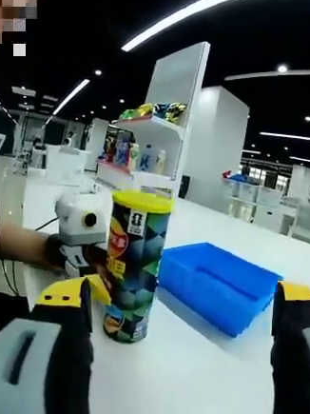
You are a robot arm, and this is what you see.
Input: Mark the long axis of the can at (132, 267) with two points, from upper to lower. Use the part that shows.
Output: (143, 191) and (125, 342)
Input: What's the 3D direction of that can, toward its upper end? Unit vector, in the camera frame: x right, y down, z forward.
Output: x=0.17, y=-0.96, z=-0.23
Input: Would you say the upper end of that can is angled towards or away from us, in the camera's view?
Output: towards us
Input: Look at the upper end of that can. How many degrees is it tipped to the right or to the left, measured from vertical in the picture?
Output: 7° to the right
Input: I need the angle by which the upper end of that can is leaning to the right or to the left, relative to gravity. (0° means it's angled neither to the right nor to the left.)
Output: 1° to the left
